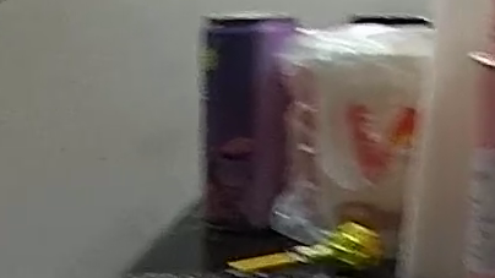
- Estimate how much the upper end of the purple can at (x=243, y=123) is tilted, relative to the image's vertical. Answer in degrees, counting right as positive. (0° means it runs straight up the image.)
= 0
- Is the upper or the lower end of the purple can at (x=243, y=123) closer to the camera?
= the upper end
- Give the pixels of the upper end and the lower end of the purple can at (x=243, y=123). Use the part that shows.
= (x=243, y=15) and (x=244, y=233)
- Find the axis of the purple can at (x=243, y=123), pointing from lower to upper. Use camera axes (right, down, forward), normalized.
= x=-0.03, y=-0.98, z=-0.18
